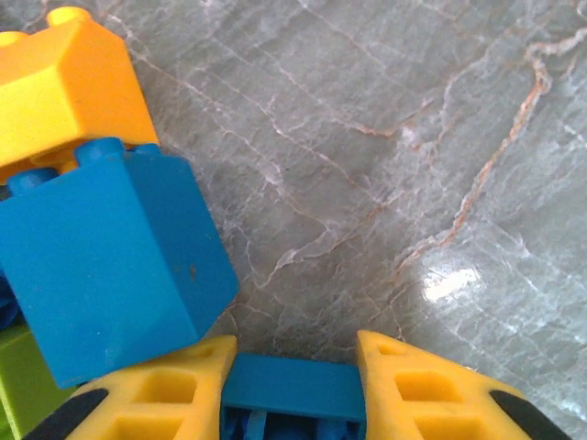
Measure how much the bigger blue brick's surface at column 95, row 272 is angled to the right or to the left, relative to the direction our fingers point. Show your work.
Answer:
Normal (right, down, forward): (-0.09, 0.12, -0.99)
Fingers: (0.01, -0.44, 0.90)
Result: To the left by 5°
